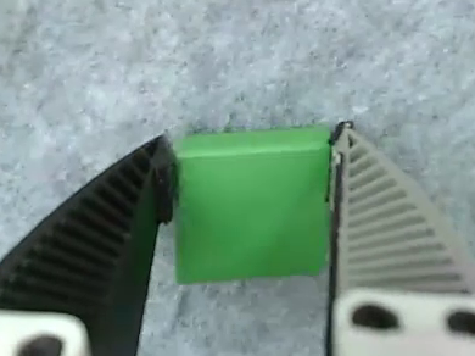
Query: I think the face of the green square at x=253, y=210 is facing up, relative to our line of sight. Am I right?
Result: No
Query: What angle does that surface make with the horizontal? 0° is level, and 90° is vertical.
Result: 2 degrees
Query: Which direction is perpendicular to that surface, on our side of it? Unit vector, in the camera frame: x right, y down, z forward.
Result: x=0.05, y=0.59, z=-0.81
